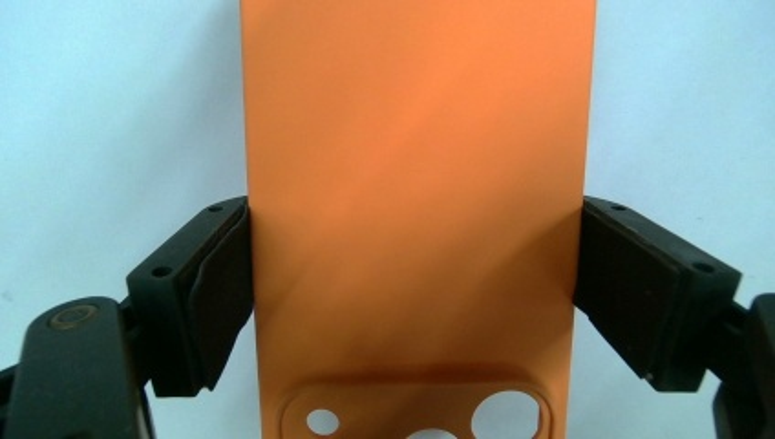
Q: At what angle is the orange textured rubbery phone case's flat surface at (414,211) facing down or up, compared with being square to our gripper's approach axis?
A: 11° up.
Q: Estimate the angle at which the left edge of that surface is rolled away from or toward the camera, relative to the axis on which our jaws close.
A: 2° toward the camera.
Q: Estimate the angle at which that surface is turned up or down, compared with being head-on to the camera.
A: 7° down.
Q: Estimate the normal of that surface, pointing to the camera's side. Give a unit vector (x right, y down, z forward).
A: [0.03, 0.13, -0.99]
